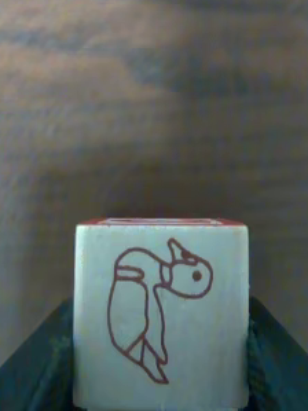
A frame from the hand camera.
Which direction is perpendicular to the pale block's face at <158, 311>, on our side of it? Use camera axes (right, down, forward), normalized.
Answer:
(0.03, 0.02, -1.00)
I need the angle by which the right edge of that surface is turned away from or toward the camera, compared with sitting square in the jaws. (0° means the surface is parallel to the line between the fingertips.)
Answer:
2 degrees away
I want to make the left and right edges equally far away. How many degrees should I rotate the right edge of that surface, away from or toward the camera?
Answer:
Turn it 2 degrees toward the camera
